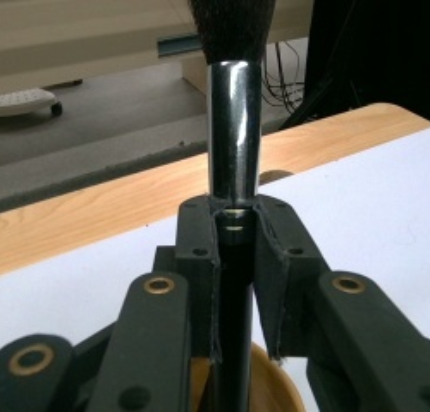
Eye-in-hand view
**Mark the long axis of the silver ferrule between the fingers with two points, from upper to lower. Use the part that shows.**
(236, 61) and (230, 205)

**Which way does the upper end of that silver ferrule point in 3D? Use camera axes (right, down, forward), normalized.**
[0.03, -0.96, -0.27]

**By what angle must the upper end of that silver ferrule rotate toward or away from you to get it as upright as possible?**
Turn it toward me by 26 degrees

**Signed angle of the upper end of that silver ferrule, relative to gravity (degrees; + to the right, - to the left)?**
-2

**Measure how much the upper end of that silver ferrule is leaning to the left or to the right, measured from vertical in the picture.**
Right by 2 degrees

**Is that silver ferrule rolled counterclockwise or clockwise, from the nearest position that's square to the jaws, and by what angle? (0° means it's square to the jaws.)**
CW by 1 degree

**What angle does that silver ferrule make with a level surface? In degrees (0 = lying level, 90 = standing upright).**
64 degrees

